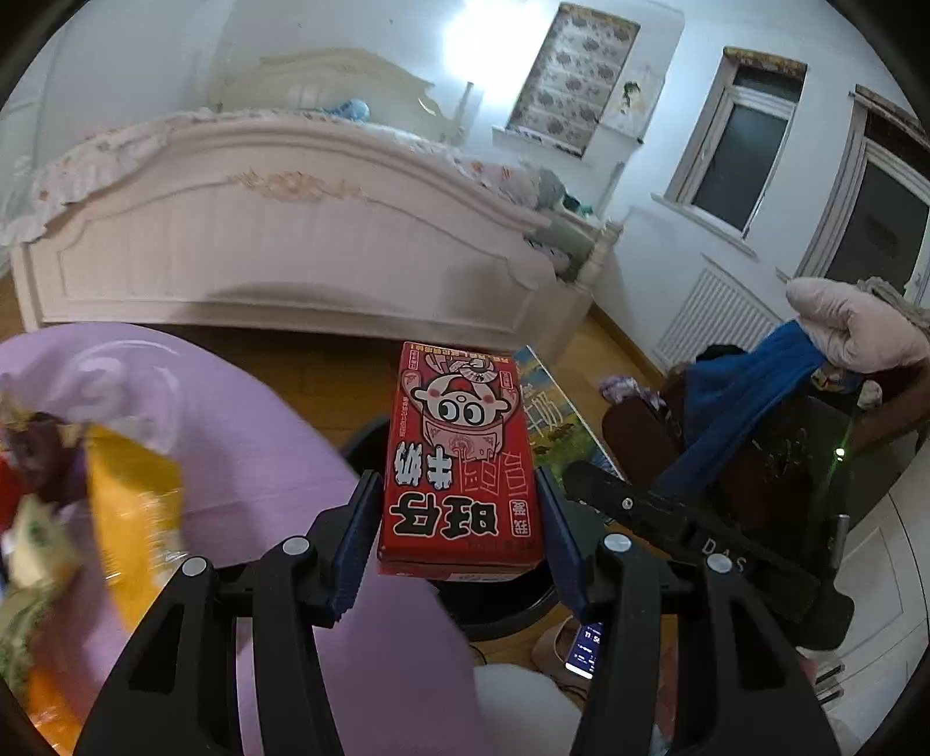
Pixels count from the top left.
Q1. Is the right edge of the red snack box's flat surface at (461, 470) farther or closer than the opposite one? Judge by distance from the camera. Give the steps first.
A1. Normal (right, down, forward): (0.17, -0.63, -0.76)
Result: Farther.

